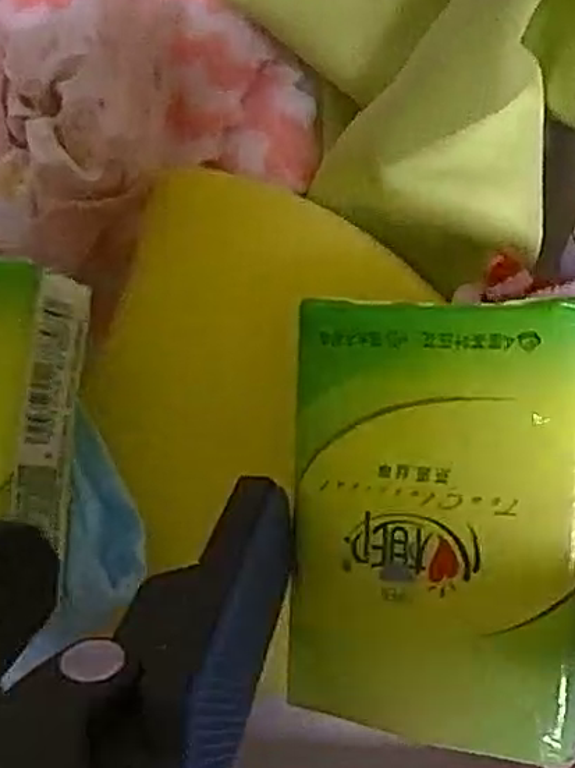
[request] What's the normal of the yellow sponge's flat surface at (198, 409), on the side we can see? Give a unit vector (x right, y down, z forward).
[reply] x=-0.47, y=0.08, z=-0.88
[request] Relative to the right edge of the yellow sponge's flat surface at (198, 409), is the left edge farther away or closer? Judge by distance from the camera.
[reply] Farther away
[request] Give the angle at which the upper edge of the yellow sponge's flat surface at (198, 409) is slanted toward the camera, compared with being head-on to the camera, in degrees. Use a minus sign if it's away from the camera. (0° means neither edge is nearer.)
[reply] 7
